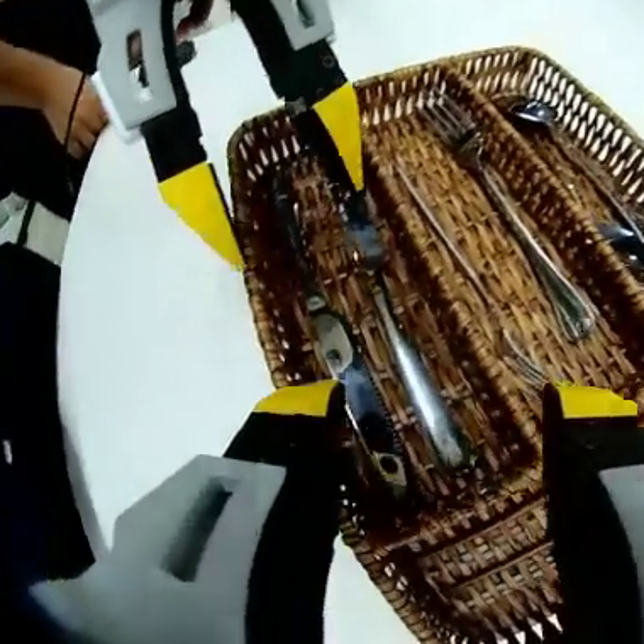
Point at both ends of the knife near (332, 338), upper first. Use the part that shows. (275, 175) and (410, 490)
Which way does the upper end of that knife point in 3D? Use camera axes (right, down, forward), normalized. (-0.34, -0.86, 0.38)
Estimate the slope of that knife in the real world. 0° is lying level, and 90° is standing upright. 0°
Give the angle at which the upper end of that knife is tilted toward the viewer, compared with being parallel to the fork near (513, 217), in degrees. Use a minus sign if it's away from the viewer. -4
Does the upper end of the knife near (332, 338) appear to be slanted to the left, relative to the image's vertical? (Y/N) Y
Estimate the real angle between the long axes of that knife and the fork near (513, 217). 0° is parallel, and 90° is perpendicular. 5°
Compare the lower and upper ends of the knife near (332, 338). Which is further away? upper
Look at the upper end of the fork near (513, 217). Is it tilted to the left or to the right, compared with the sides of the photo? left
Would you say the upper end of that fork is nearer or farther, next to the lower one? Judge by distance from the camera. farther
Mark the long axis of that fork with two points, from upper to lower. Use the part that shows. (435, 101) and (585, 336)
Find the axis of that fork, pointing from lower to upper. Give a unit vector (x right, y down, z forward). (-0.30, -0.90, 0.31)
